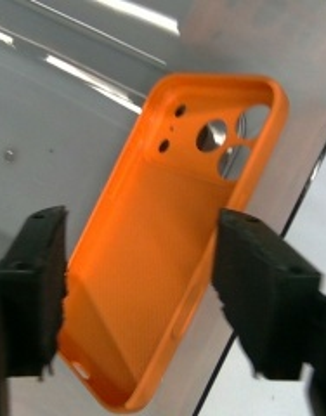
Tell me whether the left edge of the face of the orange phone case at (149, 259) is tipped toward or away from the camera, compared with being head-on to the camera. away
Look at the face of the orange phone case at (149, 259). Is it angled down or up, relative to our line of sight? up
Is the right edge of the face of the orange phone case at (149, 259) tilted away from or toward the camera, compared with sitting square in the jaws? toward
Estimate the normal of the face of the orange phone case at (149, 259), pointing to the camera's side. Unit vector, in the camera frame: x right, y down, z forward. [-0.55, -0.33, -0.77]
